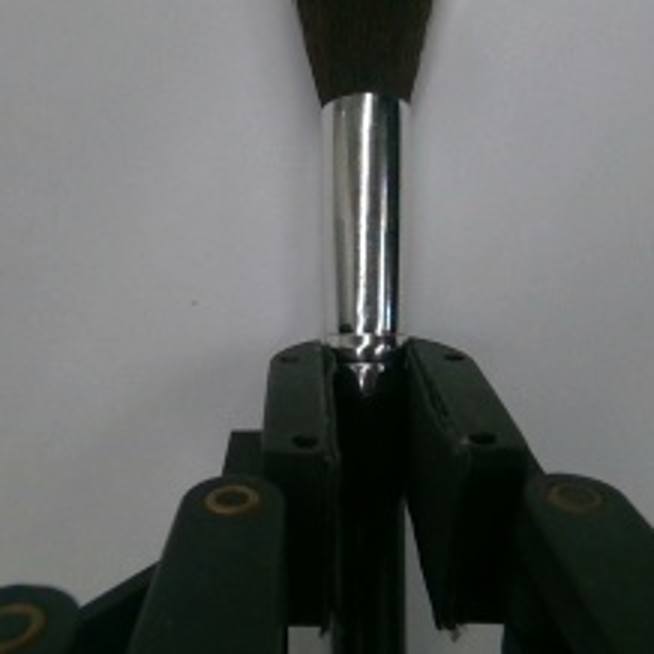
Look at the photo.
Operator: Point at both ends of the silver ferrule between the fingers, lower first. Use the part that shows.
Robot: (368, 343) and (358, 94)
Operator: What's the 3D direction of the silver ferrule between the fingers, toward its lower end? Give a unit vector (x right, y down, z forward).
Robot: [0.04, 1.00, 0.05]
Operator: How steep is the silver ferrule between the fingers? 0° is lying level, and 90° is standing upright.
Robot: 7°
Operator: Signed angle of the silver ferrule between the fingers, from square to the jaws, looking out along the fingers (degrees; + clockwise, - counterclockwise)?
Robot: -3
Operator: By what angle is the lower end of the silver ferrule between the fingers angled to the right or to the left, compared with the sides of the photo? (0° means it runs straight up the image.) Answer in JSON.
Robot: {"direction": "right", "degrees": 2}
